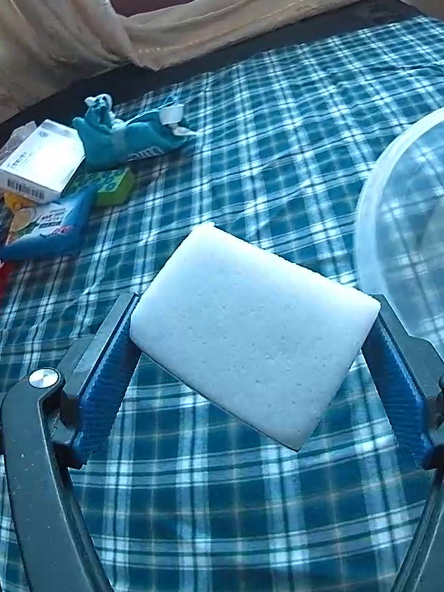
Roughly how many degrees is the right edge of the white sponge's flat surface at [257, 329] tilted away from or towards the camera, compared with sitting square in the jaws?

7° towards.

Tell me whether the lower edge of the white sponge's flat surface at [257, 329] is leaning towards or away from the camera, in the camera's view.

Towards.

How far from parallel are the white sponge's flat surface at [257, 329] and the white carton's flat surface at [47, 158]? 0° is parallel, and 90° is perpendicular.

40°.

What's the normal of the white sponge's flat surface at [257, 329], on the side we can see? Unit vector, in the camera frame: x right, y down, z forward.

x=-0.19, y=-0.24, z=-0.95

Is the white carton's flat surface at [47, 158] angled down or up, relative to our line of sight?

Up.

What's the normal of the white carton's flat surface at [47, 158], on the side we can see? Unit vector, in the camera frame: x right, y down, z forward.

x=0.35, y=-0.61, z=-0.72

